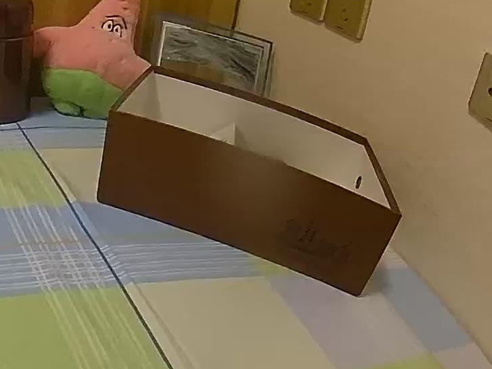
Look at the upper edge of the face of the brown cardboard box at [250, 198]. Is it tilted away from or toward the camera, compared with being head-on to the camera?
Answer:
Toward.
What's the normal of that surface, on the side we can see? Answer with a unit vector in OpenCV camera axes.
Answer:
(-0.06, 0.43, -0.90)
